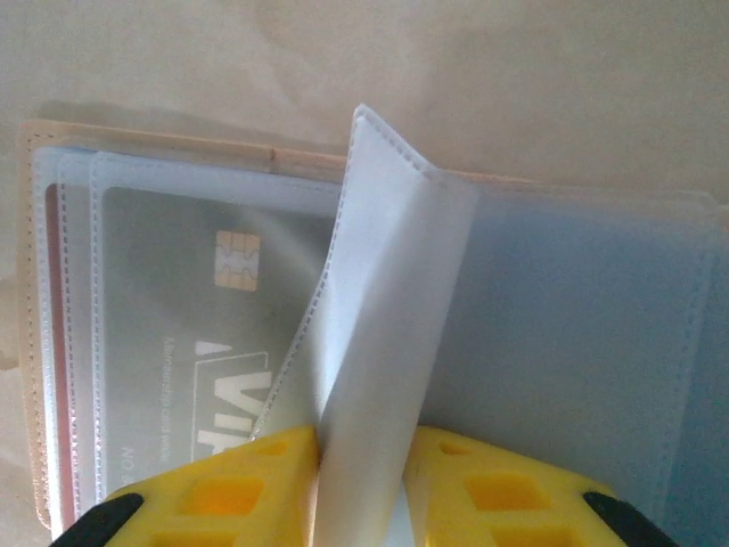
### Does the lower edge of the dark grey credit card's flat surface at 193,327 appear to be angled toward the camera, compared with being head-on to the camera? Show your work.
Normal (right, down, forward): [-0.19, 0.18, -0.96]
Result: no

